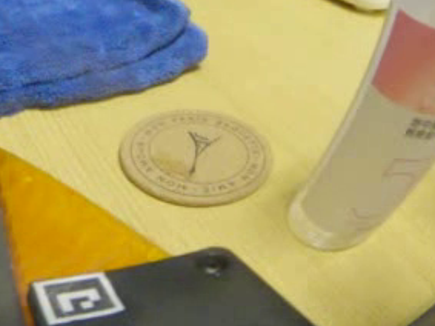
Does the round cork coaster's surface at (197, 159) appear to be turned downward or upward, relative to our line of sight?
up
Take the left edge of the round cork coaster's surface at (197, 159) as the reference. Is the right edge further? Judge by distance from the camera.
yep
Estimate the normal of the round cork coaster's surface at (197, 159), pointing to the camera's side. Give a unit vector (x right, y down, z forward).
[0.25, -0.70, -0.67]
